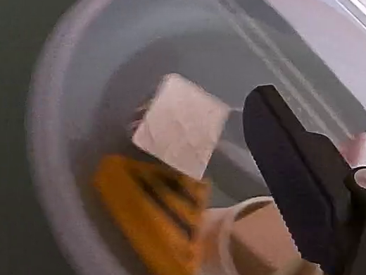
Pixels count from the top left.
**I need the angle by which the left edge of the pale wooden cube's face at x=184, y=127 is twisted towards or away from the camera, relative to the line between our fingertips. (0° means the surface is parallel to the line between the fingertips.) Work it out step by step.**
Normal (right, down, forward): (0.52, -0.49, -0.70)
Line between the fingertips: (0.98, -0.03, 0.20)
Result: Towards the camera by 23 degrees.

